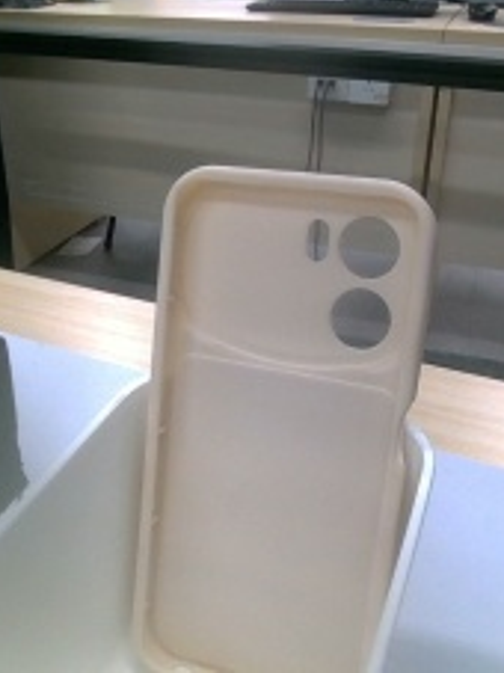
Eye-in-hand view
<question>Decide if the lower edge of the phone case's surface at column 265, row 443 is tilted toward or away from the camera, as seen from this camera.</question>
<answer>away from the camera</answer>
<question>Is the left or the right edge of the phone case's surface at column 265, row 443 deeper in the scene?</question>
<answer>the left edge</answer>
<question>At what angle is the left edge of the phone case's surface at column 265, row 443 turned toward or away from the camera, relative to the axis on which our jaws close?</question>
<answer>16° away from the camera</answer>
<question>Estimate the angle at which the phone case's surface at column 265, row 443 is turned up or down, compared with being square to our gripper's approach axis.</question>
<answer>11° up</answer>
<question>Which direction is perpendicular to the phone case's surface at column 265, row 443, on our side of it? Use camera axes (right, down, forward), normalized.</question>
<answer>[-0.30, 0.14, -0.94]</answer>
